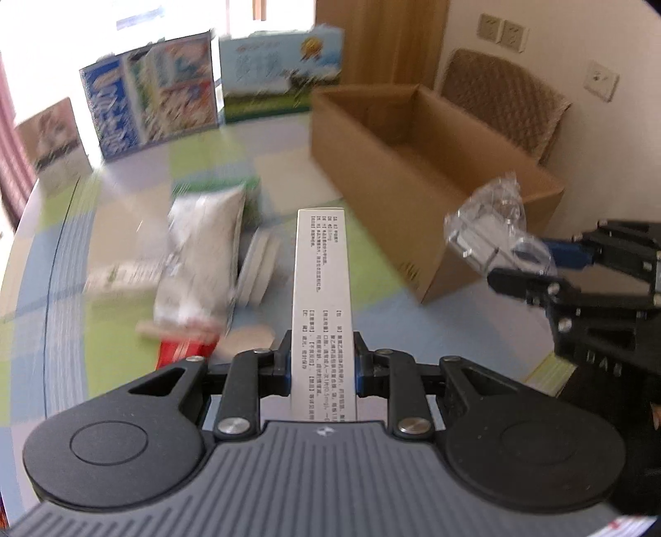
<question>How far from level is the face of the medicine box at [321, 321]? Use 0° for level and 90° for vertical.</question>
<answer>7°</answer>
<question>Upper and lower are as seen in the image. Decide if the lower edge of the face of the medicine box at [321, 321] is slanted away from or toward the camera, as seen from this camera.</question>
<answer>Toward</answer>
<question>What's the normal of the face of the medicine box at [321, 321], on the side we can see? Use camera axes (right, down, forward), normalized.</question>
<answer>(0.01, -0.54, -0.84)</answer>
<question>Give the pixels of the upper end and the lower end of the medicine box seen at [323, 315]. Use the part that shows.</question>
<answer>[323, 207] and [322, 421]</answer>
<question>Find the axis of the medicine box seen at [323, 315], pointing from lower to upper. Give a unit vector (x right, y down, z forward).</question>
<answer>(-0.01, -0.84, 0.54)</answer>
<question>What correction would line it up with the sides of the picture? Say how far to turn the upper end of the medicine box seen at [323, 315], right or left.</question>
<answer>0°</answer>
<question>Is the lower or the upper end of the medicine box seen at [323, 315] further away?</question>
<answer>Upper</answer>
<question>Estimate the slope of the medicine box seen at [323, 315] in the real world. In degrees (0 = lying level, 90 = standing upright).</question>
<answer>7°</answer>
